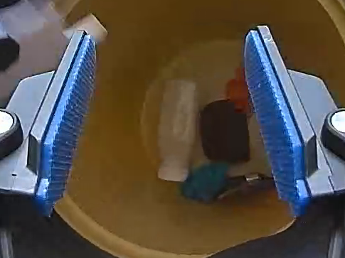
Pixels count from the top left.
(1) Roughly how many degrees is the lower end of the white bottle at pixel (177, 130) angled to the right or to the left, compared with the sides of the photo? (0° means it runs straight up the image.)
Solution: 7 degrees left.
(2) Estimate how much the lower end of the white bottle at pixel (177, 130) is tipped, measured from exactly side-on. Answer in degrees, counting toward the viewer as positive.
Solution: -6
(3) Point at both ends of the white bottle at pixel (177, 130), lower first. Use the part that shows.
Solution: (171, 182) and (183, 78)
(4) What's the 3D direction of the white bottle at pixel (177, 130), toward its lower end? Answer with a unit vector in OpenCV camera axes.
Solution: [-0.11, 0.99, 0.09]
